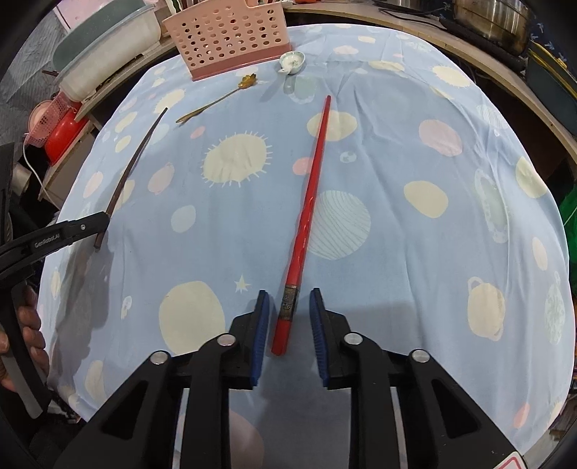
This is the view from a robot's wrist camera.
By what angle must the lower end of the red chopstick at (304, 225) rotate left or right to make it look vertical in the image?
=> turn it 11 degrees right
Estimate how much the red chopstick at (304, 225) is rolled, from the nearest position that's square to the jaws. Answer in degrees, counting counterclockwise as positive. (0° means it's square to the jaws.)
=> -14
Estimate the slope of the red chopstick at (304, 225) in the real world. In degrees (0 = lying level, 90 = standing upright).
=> 2 degrees
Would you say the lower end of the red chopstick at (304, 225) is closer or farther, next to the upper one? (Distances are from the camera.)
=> closer
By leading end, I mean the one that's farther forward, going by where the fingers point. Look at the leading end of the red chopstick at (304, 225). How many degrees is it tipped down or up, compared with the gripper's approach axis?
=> 52 degrees up
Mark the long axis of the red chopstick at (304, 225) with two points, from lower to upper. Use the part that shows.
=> (277, 355) and (329, 95)
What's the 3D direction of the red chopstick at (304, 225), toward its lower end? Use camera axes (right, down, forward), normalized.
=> x=-0.20, y=0.88, z=-0.42
